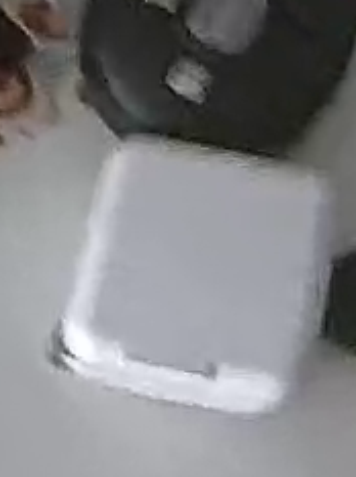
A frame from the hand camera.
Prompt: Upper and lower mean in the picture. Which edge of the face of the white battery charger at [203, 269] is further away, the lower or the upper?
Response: upper

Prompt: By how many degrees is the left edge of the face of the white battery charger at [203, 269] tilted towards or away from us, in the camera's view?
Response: towards by 7°

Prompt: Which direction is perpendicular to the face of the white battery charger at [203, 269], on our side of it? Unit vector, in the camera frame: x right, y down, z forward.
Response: x=0.09, y=-0.26, z=-0.96

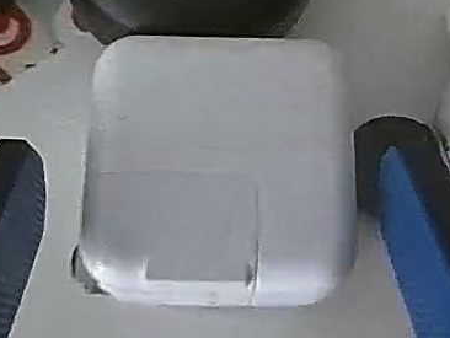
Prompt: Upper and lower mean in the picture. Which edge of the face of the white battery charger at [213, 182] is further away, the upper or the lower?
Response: upper

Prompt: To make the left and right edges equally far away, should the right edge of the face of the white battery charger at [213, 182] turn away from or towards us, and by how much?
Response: turn it towards us by 1°

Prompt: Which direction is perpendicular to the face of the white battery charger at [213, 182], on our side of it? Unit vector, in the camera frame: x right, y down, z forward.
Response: x=0.03, y=-0.26, z=-0.96

